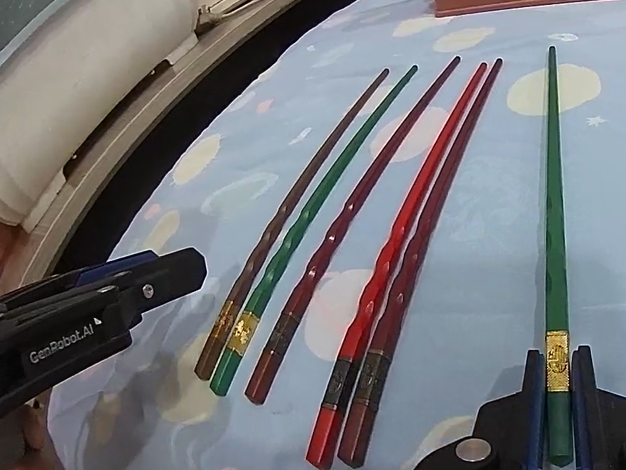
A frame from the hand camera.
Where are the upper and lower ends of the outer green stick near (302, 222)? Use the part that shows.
(416, 66) and (216, 394)
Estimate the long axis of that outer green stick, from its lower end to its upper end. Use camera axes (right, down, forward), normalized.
x=0.47, y=-0.77, z=0.43
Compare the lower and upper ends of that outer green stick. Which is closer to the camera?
Lower.
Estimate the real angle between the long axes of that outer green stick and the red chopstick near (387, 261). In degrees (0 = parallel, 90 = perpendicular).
3 degrees.
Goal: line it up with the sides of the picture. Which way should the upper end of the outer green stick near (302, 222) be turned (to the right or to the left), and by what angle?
Turn it left by 31 degrees.
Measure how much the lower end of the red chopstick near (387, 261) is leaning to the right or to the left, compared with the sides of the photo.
Left by 23 degrees.
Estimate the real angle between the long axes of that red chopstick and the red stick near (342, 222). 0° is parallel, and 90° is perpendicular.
4 degrees.
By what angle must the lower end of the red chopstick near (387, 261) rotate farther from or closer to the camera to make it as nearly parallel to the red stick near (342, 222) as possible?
Turn it farther from the camera by 3 degrees.
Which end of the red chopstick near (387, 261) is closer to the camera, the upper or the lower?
Lower.
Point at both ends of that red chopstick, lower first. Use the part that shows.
(316, 467) and (484, 64)
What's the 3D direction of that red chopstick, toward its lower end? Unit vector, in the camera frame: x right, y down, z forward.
x=-0.44, y=0.77, z=-0.47
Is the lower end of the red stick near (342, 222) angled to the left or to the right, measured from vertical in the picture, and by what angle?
Left by 31 degrees.
